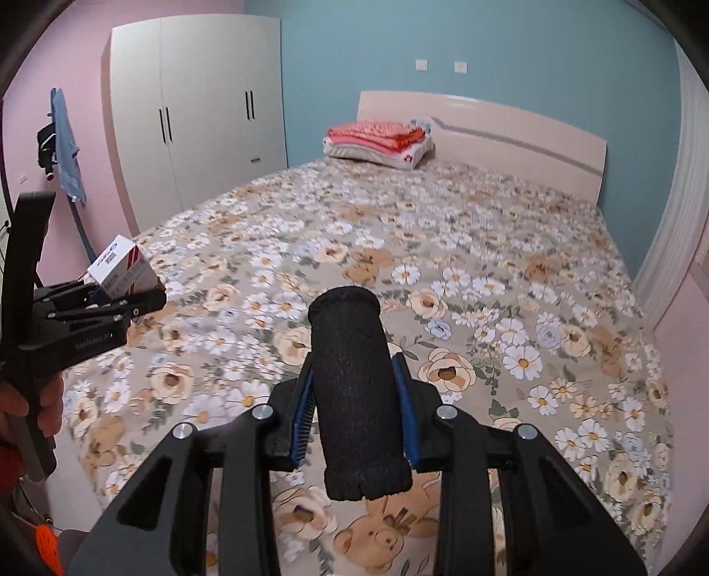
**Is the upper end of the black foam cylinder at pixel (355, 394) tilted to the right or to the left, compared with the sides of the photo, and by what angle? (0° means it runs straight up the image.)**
to the left by 9°

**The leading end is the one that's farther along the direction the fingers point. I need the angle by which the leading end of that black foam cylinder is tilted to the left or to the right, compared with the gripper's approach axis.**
to the left by 10°

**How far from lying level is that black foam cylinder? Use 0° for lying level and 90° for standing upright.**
11°

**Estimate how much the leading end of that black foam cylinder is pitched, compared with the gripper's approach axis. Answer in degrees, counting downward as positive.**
-36

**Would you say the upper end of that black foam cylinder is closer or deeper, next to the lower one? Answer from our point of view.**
deeper

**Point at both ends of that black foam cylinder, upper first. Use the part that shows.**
(339, 287) and (371, 499)

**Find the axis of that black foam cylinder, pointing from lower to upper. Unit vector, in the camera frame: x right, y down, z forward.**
(-0.13, -0.75, 0.65)

